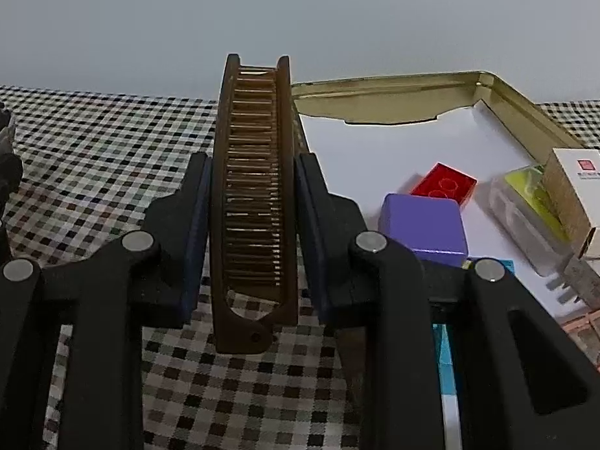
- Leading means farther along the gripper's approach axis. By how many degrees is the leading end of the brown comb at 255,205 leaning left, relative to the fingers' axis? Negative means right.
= 0
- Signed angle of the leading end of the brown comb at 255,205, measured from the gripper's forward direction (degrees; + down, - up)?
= -37
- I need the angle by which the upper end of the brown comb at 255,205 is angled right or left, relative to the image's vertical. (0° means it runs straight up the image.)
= left by 1 deg
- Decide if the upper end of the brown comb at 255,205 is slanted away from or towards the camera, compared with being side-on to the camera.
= away
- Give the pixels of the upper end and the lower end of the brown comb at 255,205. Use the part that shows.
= 254,54 and 257,353
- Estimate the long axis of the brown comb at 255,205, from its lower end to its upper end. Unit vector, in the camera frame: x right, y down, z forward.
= (-0.06, -0.97, 0.25)
